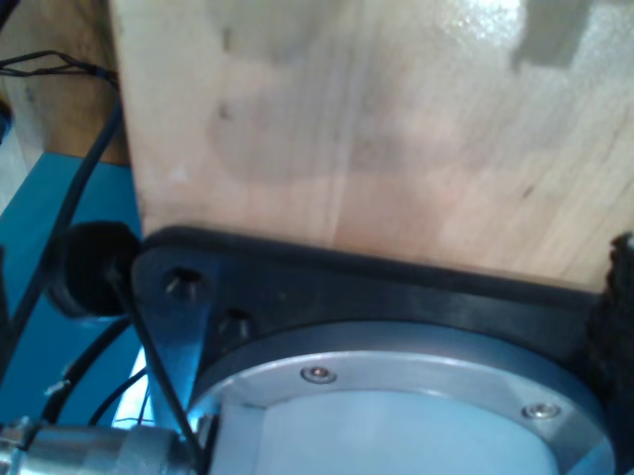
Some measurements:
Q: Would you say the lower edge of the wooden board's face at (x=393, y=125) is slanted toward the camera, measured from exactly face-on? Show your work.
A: Normal (right, down, forward): [-0.10, 0.71, -0.70]
Result: nope
